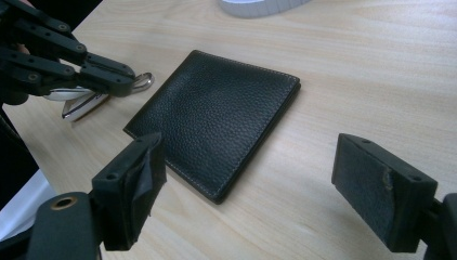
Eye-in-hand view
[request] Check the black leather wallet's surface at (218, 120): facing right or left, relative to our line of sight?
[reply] left
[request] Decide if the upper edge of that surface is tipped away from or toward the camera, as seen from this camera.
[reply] away from the camera
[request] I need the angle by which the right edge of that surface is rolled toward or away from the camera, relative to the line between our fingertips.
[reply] 23 deg toward the camera
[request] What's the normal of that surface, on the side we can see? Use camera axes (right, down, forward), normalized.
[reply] x=-0.38, y=-0.49, z=-0.79
